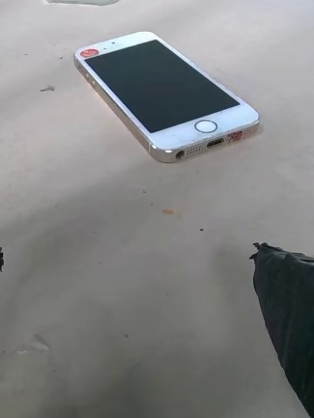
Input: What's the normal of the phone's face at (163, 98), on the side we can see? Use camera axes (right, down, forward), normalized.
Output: (0.03, -0.67, -0.74)
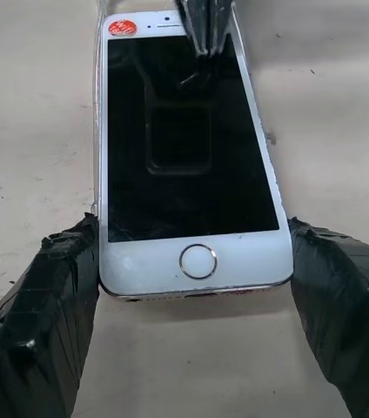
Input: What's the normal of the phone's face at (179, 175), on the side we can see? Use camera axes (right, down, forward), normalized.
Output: (0.02, -0.42, -0.91)
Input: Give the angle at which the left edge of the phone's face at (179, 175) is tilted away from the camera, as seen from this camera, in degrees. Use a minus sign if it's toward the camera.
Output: -1
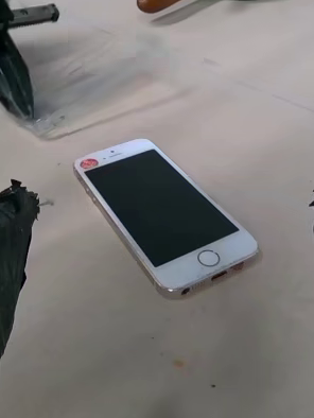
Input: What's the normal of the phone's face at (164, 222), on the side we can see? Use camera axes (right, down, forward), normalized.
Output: (-0.01, -0.73, -0.69)
